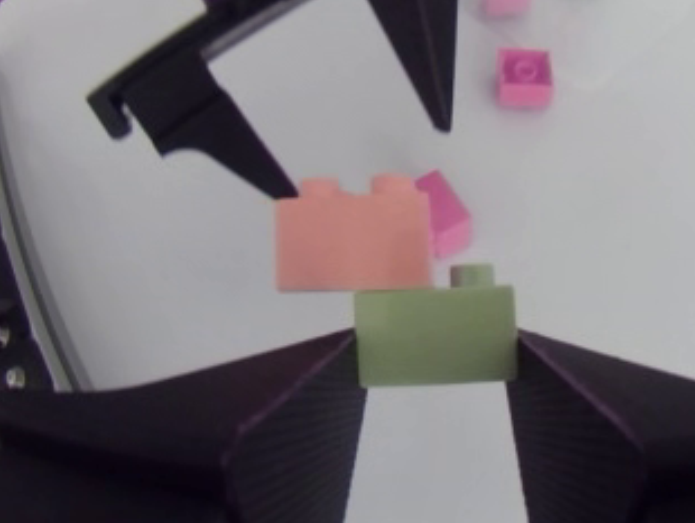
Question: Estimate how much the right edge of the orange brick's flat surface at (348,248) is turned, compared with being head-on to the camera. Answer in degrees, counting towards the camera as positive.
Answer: 7

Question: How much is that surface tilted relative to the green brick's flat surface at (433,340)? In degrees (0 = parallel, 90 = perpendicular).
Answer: 6 degrees

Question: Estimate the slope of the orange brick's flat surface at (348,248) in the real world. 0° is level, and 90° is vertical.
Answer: 21 degrees

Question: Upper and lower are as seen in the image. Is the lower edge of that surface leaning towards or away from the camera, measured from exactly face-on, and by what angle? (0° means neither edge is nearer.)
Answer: Towards by 4 degrees

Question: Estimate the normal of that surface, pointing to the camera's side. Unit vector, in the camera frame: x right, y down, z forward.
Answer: [-0.13, -0.04, -0.99]

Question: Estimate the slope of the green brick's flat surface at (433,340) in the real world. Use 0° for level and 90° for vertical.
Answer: 22 degrees

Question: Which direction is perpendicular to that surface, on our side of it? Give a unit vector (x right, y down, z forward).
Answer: [-0.23, -0.01, -0.97]

